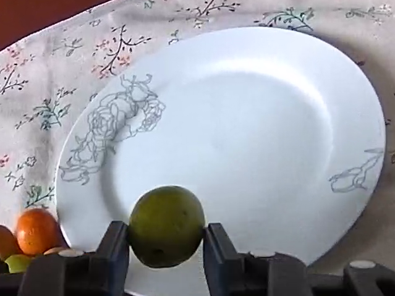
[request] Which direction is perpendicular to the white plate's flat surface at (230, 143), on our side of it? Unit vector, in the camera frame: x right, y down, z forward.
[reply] (-0.30, -0.59, -0.75)
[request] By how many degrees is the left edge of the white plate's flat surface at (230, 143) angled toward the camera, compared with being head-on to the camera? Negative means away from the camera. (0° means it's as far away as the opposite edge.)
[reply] -18
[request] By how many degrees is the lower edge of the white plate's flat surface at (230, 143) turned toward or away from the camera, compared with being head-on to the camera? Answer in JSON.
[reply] {"direction": "toward", "degrees": 38}
